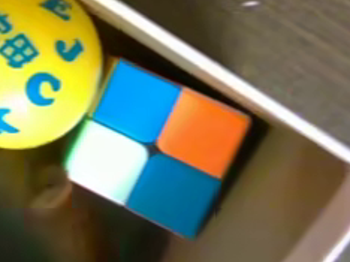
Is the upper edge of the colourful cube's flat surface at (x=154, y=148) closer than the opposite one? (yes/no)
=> Yes.
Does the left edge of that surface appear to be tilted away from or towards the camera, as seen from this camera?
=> Towards.
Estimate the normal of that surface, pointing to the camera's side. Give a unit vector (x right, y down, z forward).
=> [0.24, 0.19, -0.95]
